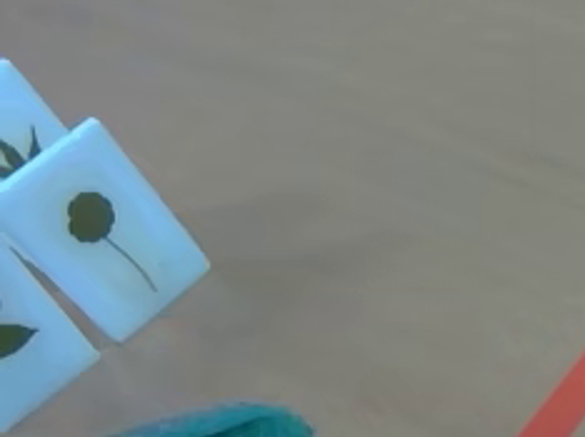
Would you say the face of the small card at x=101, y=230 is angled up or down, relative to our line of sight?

Down.

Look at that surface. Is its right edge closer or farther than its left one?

Farther.

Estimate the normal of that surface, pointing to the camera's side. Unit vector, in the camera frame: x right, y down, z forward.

[0.57, 0.30, -0.76]

